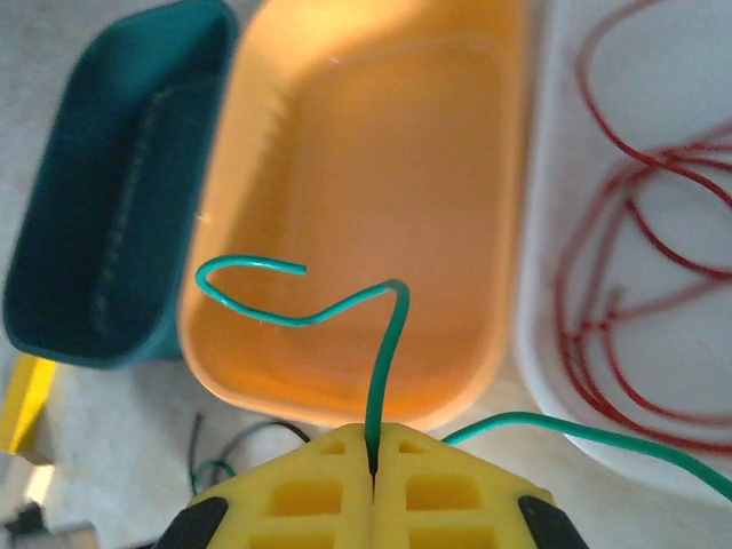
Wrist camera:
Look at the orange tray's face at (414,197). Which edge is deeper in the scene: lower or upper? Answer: The upper edge.
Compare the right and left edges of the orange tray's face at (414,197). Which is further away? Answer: The left edge.
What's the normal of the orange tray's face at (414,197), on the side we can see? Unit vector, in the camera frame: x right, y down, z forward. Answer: (-0.41, -0.23, -0.88)
